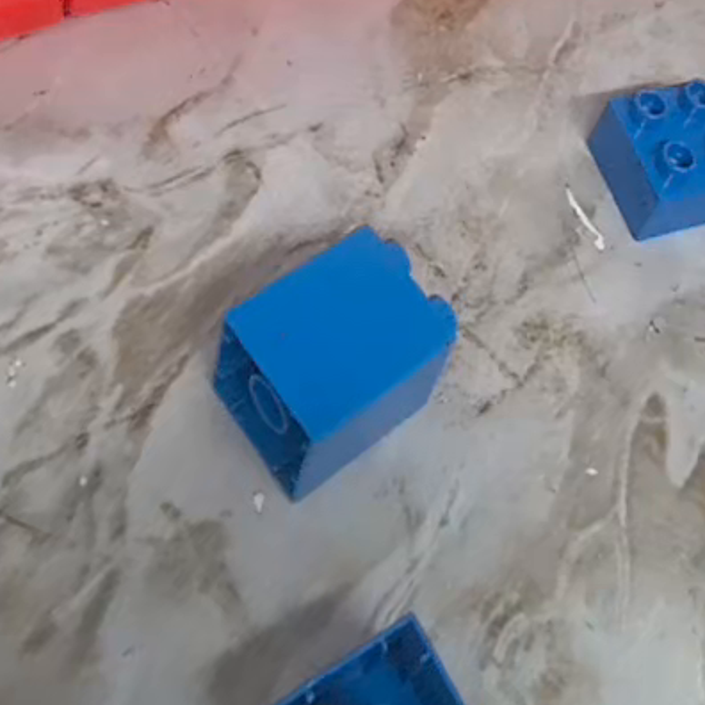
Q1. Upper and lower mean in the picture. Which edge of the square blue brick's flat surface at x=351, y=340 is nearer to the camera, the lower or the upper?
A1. lower

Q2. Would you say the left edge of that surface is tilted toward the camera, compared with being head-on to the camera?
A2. yes

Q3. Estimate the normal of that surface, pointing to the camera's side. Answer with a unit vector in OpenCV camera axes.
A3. (0.17, -0.44, -0.88)

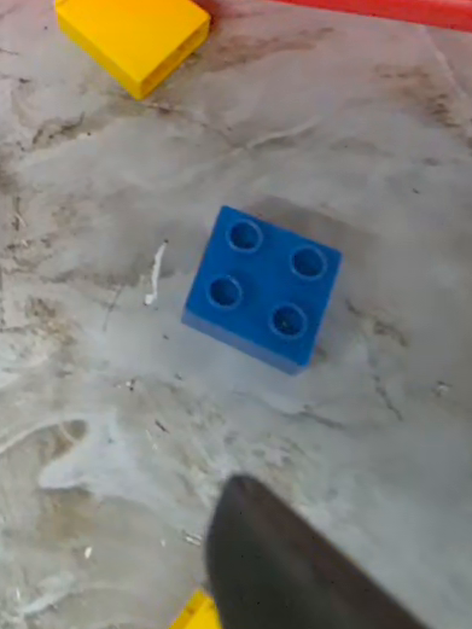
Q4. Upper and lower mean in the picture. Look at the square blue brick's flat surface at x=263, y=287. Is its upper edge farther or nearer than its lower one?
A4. farther

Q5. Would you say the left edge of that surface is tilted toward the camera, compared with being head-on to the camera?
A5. yes

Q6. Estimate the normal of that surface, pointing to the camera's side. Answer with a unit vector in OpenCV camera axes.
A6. (0.17, -0.17, -0.97)

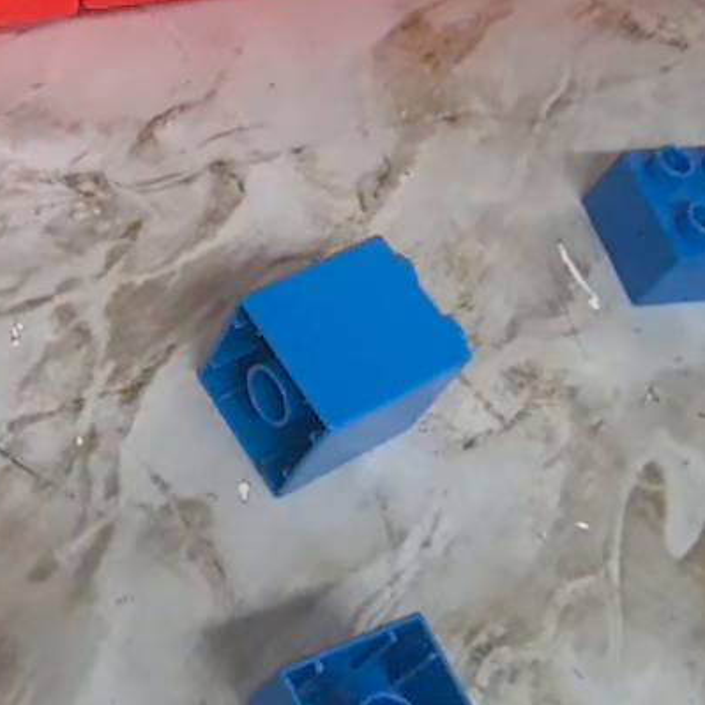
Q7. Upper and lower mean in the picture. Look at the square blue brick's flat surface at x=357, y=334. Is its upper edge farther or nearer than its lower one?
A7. farther

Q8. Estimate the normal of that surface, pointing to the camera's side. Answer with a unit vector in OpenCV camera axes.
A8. (0.38, -0.49, -0.79)

